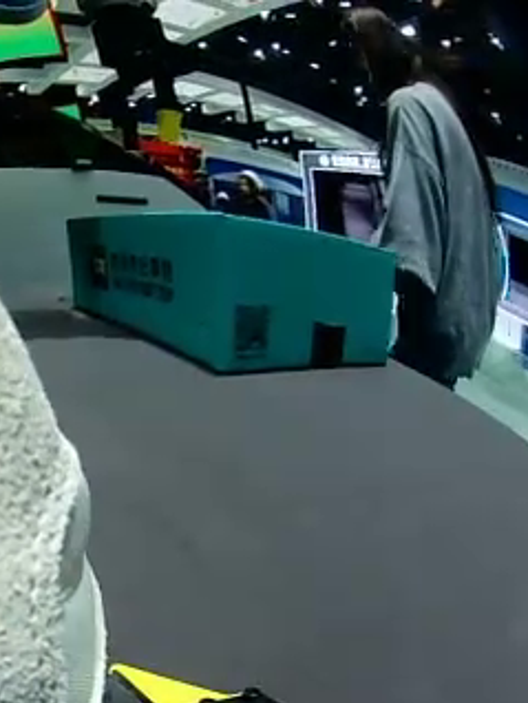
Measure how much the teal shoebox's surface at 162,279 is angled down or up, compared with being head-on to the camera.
4 degrees down

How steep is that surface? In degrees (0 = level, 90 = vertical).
89 degrees

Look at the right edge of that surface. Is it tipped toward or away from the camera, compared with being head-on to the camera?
toward

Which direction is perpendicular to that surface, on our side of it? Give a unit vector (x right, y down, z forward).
(-0.72, 0.05, -0.69)

